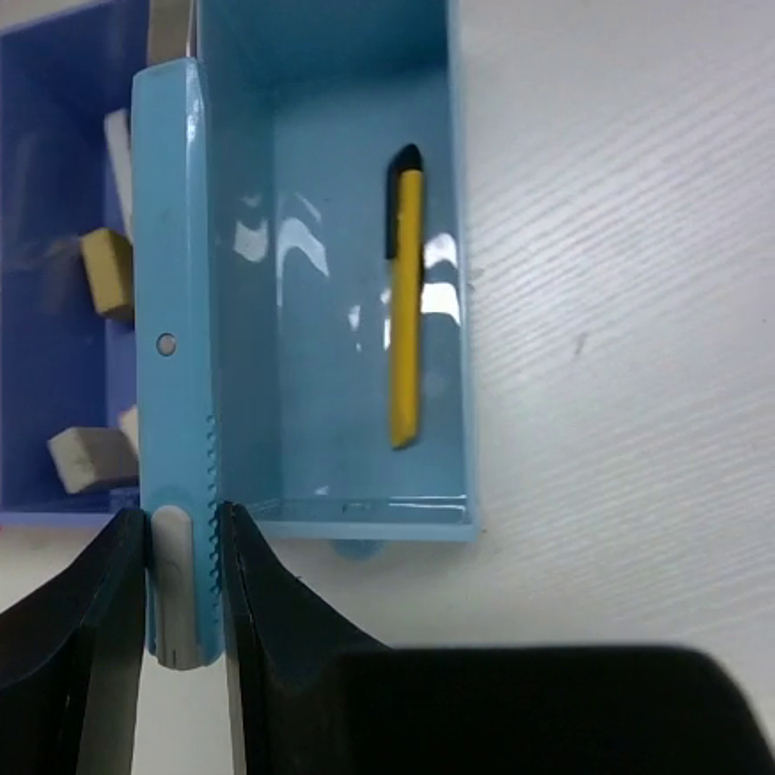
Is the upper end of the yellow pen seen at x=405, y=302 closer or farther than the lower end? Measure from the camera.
Farther

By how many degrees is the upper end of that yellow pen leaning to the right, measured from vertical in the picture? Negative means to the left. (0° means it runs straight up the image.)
0

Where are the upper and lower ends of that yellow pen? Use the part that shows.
x=405, y=146 and x=404, y=447

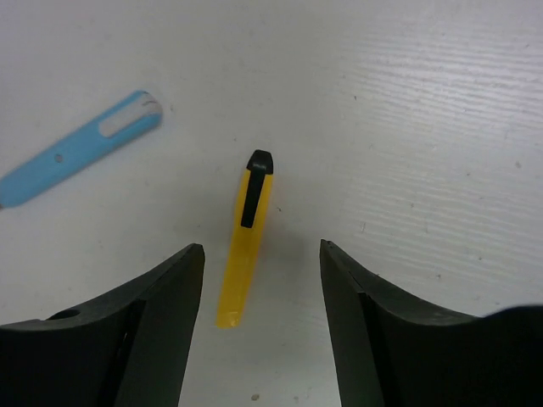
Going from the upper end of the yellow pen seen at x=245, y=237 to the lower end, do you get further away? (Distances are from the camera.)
Yes

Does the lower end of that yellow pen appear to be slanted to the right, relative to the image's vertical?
No

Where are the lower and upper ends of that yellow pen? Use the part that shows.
x=227, y=329 and x=263, y=150

